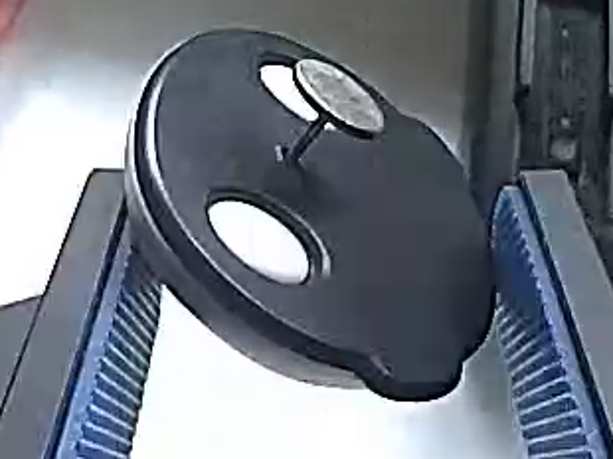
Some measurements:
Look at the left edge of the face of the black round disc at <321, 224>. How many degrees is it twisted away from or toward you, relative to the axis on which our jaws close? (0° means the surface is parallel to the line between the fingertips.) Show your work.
Normal (right, down, forward): x=0.48, y=-0.59, z=-0.65
Line between the fingertips: x=1.00, y=0.00, z=0.00
Result: Toward by 28°.
